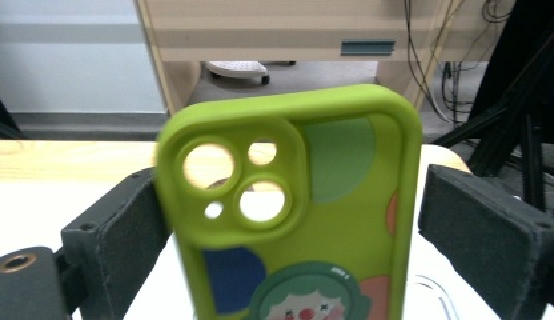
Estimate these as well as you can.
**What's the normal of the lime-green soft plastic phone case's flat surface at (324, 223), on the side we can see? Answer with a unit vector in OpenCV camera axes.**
x=0.07, y=0.31, z=-0.95

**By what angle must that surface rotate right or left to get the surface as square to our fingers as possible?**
turn it 2 degrees left

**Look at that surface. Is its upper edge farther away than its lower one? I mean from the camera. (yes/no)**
no

